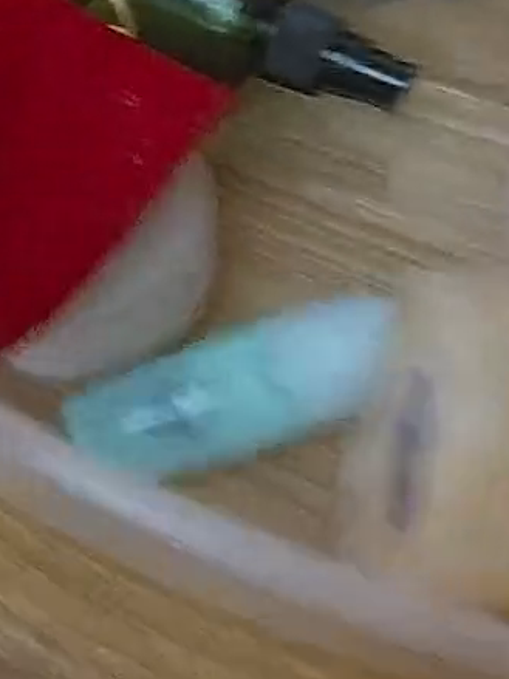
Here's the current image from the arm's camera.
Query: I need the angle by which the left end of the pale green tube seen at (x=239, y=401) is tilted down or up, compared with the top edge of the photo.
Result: down by 15 degrees
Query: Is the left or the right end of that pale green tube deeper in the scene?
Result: left
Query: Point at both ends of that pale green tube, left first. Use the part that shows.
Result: (x=65, y=442) and (x=410, y=350)
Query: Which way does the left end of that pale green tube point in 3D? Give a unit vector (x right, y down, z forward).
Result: [-0.95, 0.28, 0.11]
